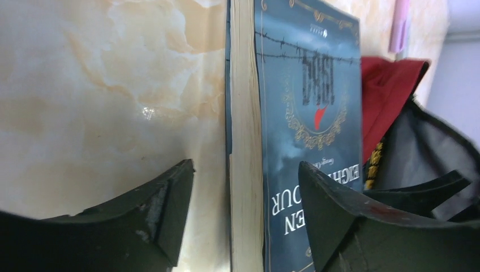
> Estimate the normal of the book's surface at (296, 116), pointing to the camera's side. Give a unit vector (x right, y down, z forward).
(0.57, 0.00, -0.82)
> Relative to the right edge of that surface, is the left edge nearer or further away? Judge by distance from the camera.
nearer
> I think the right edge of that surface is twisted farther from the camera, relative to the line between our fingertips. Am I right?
yes
